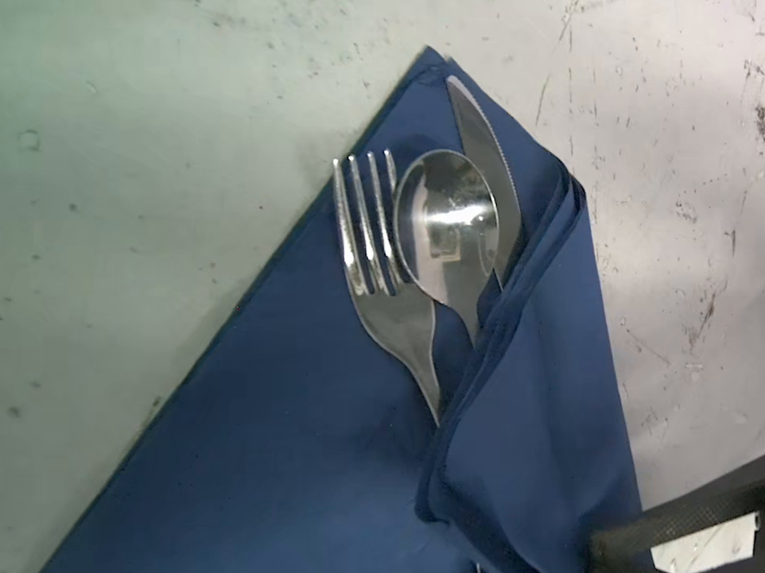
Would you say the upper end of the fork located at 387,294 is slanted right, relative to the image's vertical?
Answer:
No
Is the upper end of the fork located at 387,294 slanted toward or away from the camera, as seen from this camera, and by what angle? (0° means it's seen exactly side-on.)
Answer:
Toward by 2°
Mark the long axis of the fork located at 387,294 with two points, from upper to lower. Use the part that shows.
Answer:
325,162 and 444,415
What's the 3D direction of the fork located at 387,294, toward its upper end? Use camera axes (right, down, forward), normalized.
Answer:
x=-0.41, y=-0.91, z=-0.02
